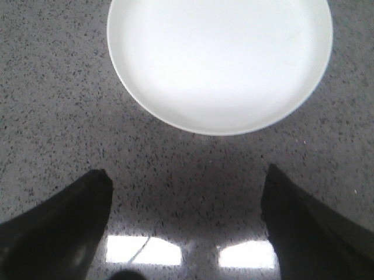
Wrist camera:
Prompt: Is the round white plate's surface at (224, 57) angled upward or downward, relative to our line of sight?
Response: Up

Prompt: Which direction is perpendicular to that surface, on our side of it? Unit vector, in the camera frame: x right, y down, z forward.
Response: (-0.05, -0.20, -0.98)

